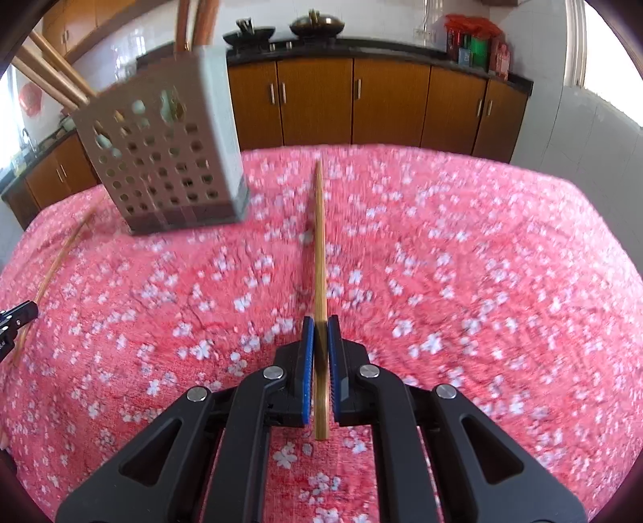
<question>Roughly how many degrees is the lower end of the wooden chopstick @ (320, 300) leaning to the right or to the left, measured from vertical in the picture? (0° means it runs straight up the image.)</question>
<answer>to the right by 1 degree</answer>
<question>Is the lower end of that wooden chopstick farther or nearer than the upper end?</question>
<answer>nearer</answer>
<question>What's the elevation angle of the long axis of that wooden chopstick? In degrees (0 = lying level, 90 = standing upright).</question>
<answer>2 degrees</answer>
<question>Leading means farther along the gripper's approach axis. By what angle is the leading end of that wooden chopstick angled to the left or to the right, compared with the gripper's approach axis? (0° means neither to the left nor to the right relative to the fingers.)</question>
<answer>to the left by 1 degree</answer>
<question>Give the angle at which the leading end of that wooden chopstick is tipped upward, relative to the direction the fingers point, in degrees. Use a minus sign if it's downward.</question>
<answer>32</answer>
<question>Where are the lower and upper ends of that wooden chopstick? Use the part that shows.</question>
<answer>(322, 439) and (319, 160)</answer>
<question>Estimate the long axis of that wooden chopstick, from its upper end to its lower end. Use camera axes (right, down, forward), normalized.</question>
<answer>[0.01, 0.73, -0.68]</answer>
